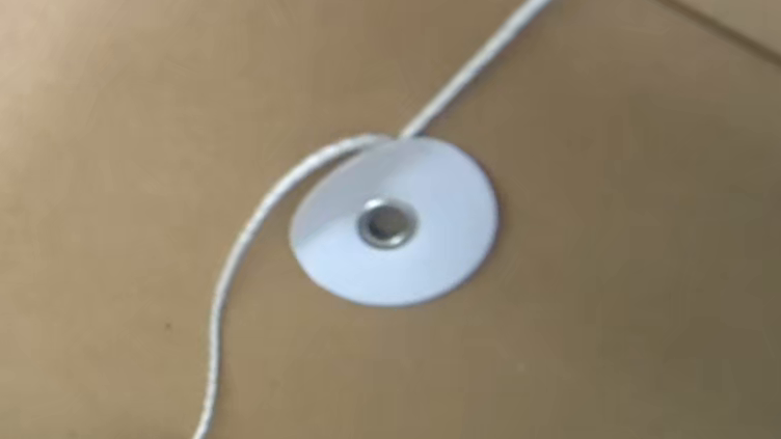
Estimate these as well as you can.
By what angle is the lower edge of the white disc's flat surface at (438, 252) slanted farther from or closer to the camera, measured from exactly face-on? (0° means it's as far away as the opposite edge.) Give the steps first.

Normal (right, down, forward): [0.05, 0.45, -0.89]
Result: 29 deg farther from the camera

